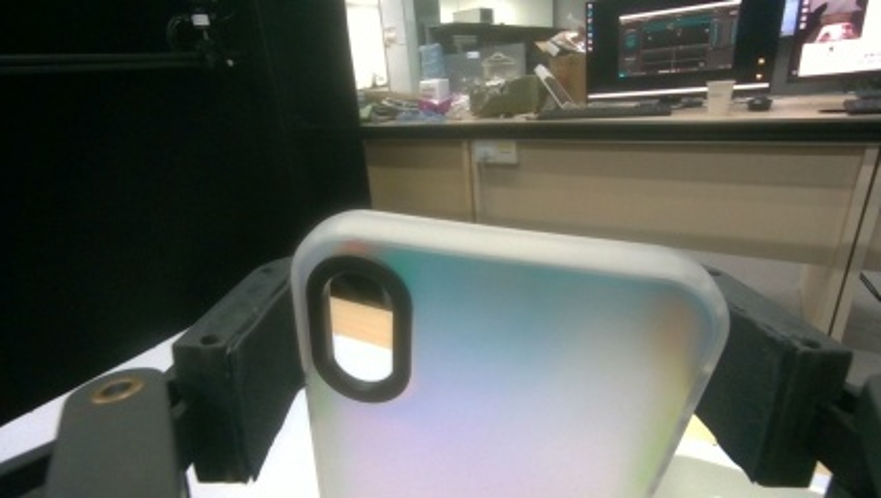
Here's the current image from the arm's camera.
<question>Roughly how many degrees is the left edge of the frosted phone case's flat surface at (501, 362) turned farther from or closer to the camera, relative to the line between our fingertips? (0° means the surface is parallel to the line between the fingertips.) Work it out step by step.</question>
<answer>Normal (right, down, forward): x=-0.13, y=0.39, z=-0.91
Line between the fingertips: x=1.00, y=0.01, z=0.01
Result: Farther by 8°</answer>
